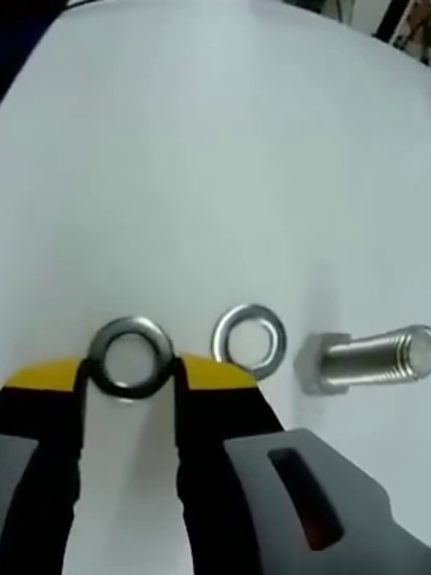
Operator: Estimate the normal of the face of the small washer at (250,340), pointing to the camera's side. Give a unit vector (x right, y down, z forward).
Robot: [0.24, -0.23, -0.94]
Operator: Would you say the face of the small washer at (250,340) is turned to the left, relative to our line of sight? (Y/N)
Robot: N
